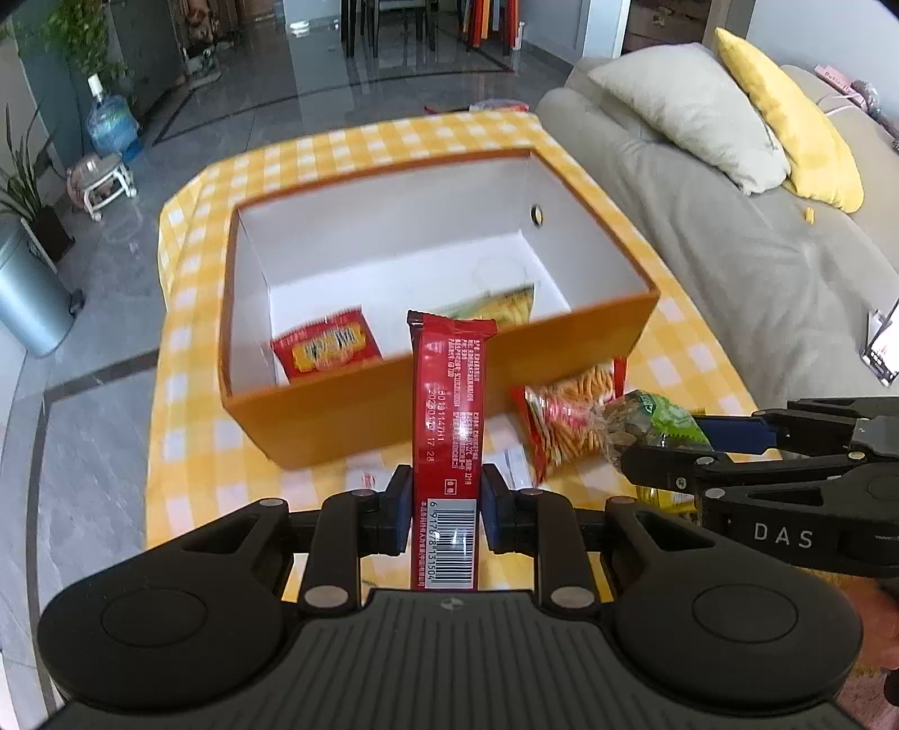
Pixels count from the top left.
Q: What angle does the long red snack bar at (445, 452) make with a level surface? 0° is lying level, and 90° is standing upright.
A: 23°
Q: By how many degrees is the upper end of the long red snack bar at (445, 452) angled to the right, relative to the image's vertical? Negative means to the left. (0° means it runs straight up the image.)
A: 2
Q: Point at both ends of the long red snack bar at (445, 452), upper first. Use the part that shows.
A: (451, 312) and (440, 591)
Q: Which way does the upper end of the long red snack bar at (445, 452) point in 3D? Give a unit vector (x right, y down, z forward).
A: x=0.04, y=-0.98, z=0.18
